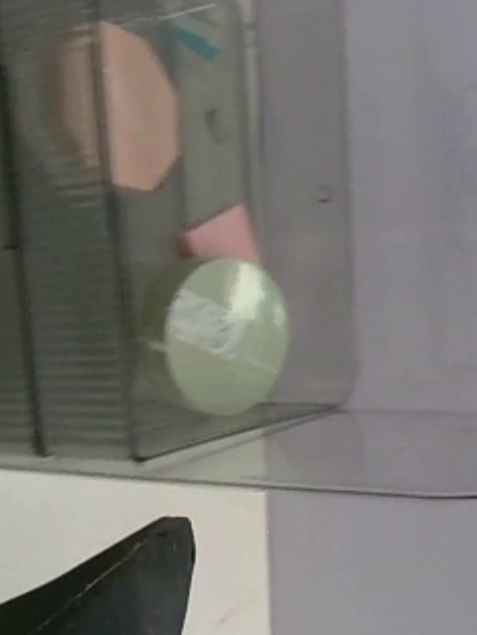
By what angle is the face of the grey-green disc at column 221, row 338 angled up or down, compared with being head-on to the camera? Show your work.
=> Normal (right, down, forward): x=0.65, y=0.00, z=-0.76
Result: 2 degrees down
